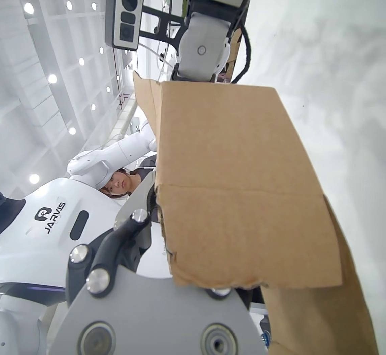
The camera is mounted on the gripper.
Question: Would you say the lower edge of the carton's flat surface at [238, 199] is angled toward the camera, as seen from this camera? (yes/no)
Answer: yes

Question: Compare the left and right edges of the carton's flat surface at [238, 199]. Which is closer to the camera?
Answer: the left edge

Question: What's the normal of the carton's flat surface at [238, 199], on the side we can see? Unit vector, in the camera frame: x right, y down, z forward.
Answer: (0.18, -0.44, -0.88)

